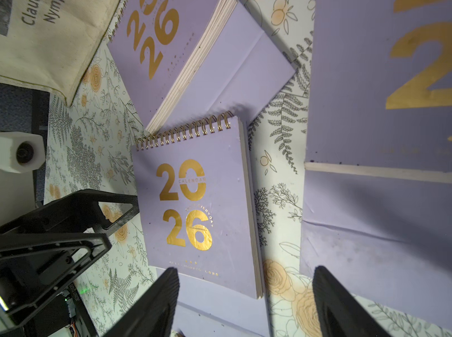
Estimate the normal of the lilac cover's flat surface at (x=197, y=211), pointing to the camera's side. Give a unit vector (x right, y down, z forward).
[-0.59, 0.11, -0.80]

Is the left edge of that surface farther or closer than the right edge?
Farther

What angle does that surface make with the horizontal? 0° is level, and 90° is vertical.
3 degrees

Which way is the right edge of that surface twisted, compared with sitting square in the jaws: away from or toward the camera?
Toward

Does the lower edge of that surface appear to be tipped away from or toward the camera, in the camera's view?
Away

